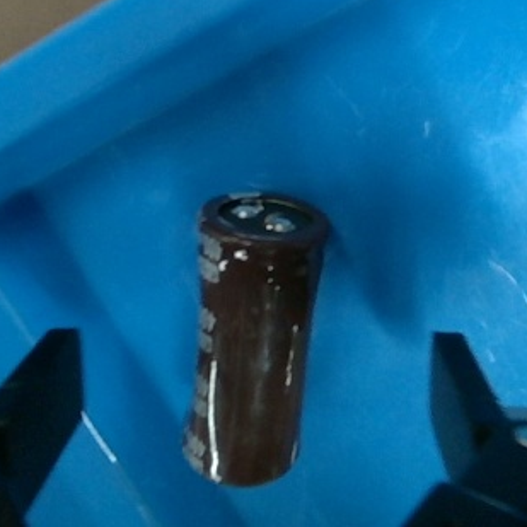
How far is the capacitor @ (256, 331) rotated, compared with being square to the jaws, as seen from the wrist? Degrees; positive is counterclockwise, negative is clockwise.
-7
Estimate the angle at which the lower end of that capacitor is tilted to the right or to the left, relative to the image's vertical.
5 degrees to the left
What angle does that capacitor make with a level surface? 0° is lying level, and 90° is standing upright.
1 degree
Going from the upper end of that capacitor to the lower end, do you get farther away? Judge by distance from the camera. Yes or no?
Yes
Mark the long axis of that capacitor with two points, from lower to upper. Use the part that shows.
(243, 487) and (268, 193)
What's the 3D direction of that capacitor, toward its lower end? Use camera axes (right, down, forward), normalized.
x=-0.08, y=0.90, z=0.44
